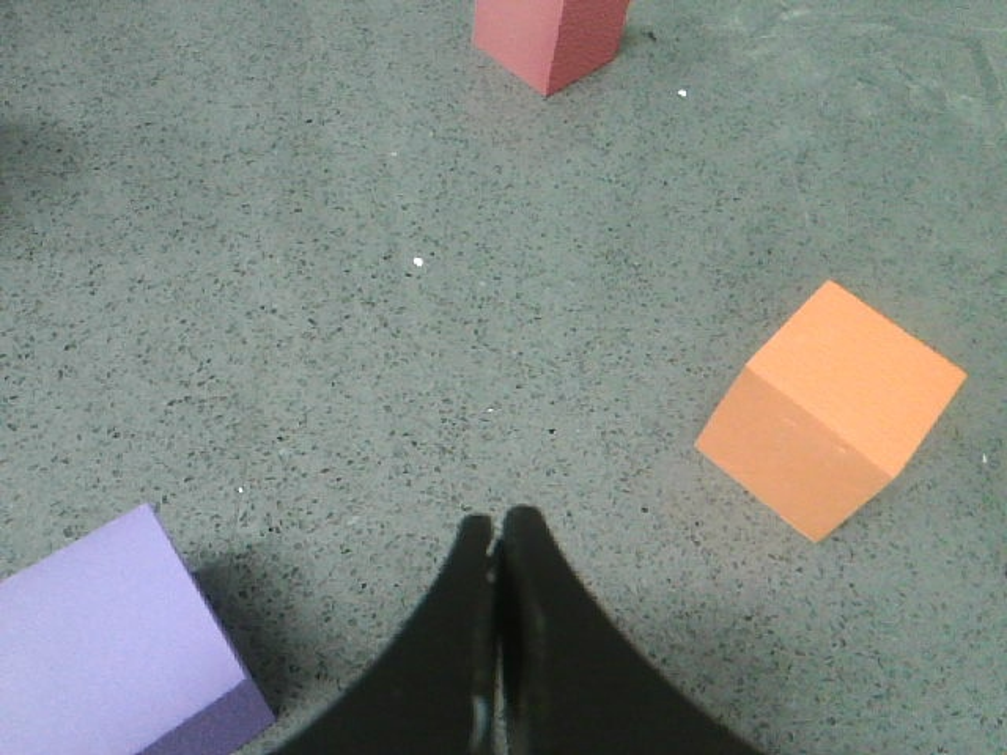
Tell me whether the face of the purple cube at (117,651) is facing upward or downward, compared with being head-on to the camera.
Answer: upward
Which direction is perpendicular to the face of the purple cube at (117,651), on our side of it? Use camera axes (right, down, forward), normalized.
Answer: [0.13, -0.52, -0.84]
